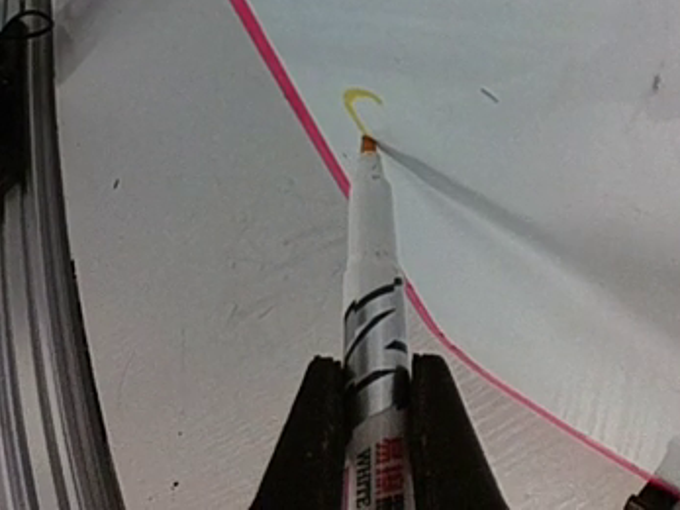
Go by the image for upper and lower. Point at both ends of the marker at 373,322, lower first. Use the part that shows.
378,509 and 369,136
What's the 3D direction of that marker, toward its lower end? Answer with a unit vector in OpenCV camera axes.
(-0.02, 0.68, -0.73)
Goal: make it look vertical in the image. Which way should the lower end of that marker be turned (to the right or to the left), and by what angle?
turn it 1° to the left
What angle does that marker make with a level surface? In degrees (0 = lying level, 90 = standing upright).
24°
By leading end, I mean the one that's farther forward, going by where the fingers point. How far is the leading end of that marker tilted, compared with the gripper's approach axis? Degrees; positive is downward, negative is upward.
2
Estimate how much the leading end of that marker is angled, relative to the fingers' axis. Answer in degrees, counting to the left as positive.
1
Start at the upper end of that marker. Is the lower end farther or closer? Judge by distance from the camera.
closer
